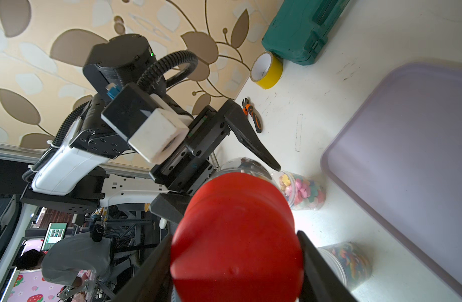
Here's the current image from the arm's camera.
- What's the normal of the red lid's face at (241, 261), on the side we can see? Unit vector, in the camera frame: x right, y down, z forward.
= [-0.01, -0.04, -1.00]
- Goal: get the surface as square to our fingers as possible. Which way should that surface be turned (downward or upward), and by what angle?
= Turn it 30 degrees down.
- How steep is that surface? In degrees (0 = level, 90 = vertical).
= 52 degrees.
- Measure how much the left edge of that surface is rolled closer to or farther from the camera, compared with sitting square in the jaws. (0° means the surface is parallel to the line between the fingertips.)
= 1 degree farther.
